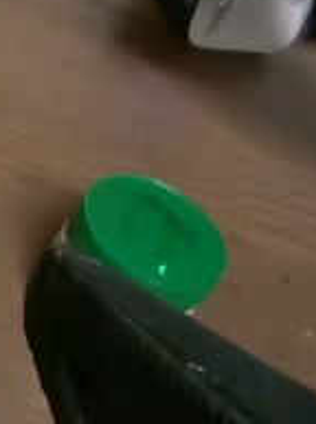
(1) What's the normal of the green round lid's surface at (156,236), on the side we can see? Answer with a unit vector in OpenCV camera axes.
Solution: (0.43, -0.55, -0.71)
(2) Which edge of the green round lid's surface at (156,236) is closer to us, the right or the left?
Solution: The left edge.
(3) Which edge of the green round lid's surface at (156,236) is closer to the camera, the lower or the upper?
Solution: The lower edge.
